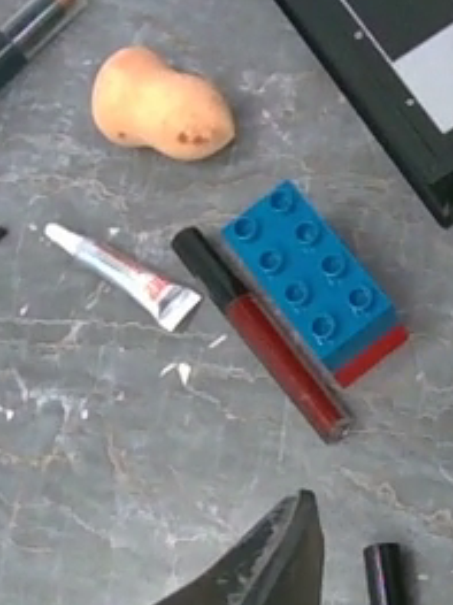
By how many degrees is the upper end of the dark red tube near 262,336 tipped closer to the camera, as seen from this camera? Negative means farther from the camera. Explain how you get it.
Ends: upper 181,232; lower 341,436
Axis, lower to upper (right, down, forward): [-0.54, -0.70, 0.46]
Result: -25
